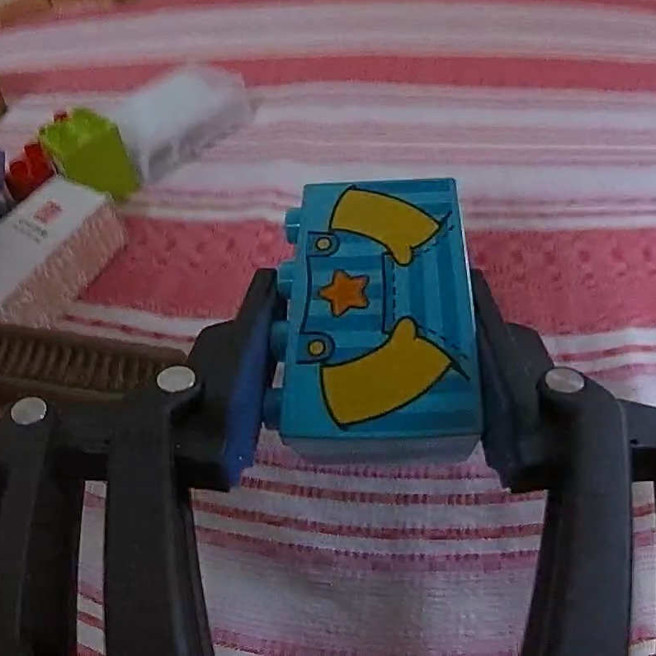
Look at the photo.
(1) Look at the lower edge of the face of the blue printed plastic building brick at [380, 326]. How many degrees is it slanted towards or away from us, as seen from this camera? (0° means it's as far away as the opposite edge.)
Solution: towards us by 26°
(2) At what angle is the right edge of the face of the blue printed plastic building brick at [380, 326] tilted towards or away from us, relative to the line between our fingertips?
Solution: towards us by 4°
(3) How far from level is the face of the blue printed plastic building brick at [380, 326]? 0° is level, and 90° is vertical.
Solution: 9°
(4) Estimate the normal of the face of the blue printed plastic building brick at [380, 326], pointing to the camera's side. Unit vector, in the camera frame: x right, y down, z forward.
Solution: [-0.13, -0.43, -0.89]
